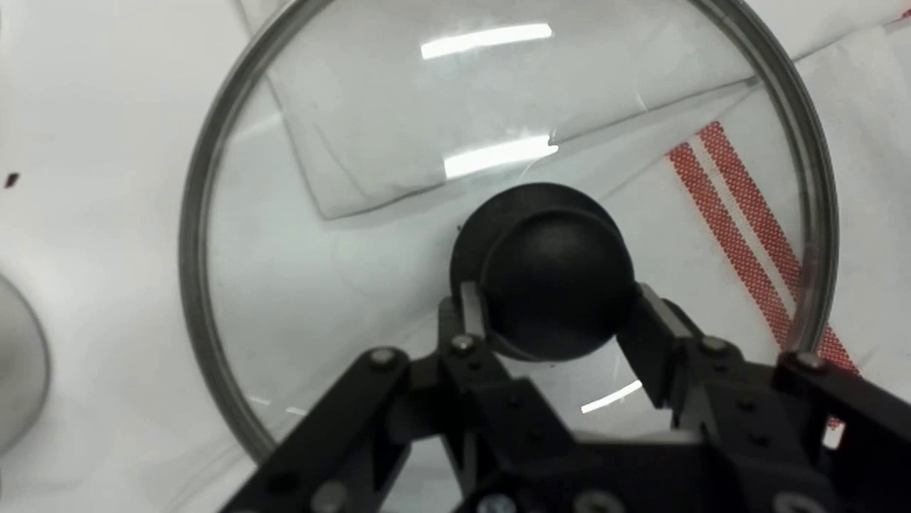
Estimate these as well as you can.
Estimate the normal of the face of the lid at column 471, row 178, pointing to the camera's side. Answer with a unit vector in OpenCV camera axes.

[0.08, 0.12, -0.99]

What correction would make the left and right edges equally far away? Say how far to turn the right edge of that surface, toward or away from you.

Turn it toward me by 6°

